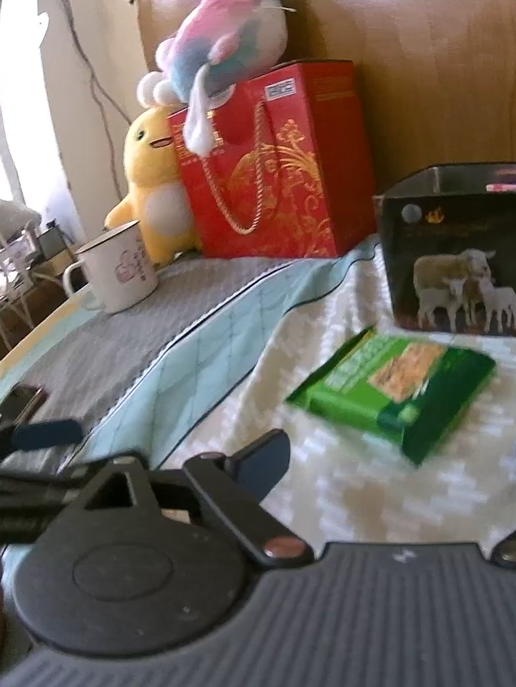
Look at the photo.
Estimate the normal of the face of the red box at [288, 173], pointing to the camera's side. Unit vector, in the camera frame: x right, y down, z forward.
[-0.59, 0.58, -0.56]
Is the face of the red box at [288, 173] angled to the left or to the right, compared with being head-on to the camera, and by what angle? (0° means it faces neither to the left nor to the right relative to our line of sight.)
36° left.
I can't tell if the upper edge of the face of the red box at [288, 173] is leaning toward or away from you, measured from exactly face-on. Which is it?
Toward.
